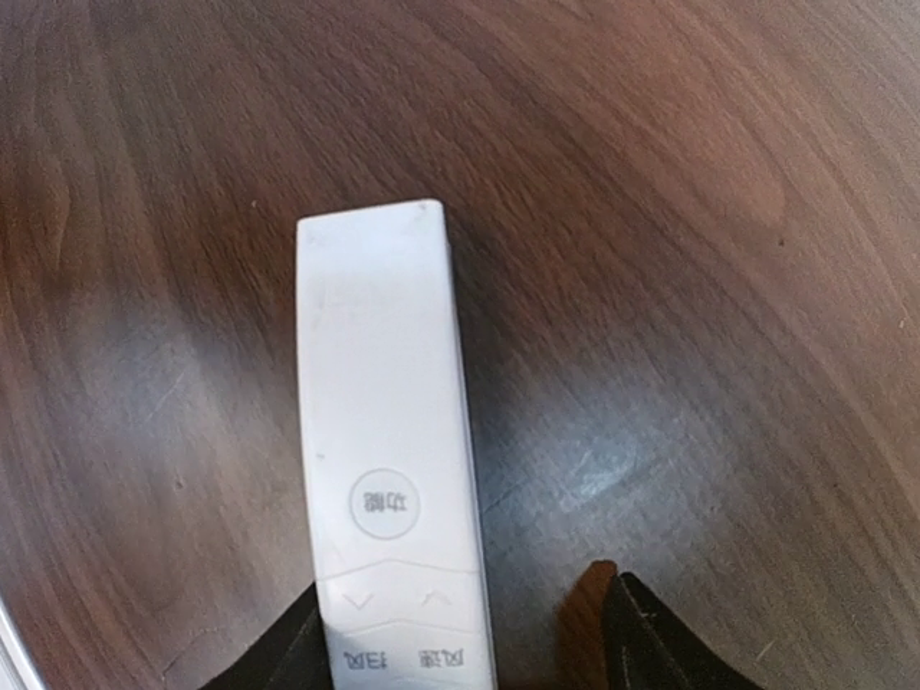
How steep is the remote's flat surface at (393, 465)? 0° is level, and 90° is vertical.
2°

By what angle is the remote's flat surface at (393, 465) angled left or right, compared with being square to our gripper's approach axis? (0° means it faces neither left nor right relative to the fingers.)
1° right

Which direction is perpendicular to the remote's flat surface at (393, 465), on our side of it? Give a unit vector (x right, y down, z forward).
(-0.02, -0.23, -0.97)

